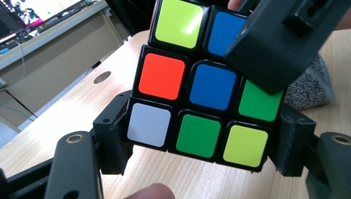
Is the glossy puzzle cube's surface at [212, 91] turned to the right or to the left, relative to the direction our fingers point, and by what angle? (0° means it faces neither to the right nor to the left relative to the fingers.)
To the left by 3 degrees.
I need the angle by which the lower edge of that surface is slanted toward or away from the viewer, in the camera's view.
Away from the viewer by 3 degrees.
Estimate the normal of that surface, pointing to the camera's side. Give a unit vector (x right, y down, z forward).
x=-0.05, y=0.10, z=-0.99
